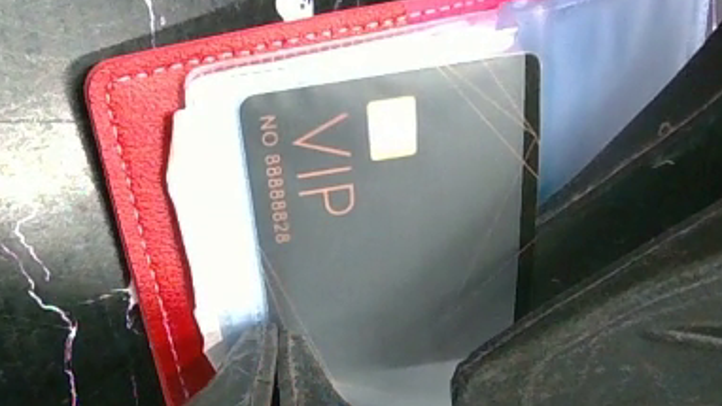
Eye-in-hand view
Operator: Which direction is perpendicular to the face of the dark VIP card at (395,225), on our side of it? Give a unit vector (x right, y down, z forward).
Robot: [0.25, 0.41, -0.88]
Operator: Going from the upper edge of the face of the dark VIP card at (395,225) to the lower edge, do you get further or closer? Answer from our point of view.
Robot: further
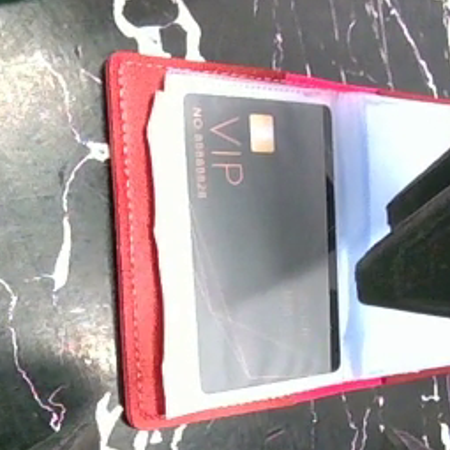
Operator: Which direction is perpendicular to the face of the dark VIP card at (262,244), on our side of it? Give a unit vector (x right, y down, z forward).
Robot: [0.52, -0.06, -0.85]
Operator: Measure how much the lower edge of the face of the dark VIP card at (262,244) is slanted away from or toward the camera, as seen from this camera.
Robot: toward the camera by 3 deg
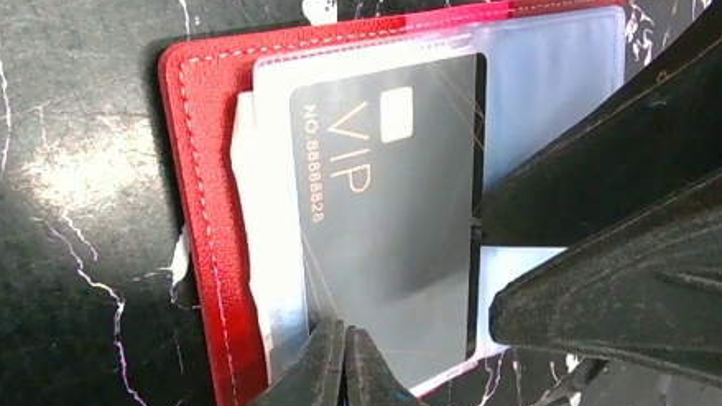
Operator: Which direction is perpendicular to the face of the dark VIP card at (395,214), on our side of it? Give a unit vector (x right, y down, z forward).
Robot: [0.64, 0.21, -0.74]
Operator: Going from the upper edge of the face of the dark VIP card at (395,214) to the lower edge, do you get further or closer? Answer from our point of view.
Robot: further
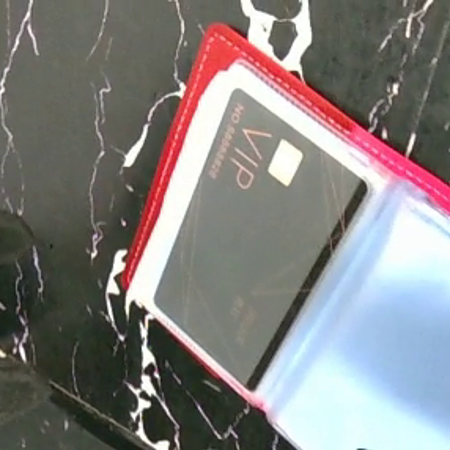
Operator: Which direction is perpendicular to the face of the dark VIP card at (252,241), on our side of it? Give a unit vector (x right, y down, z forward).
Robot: [-0.61, 0.14, -0.78]
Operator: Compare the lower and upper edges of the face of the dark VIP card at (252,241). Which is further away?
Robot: the lower edge
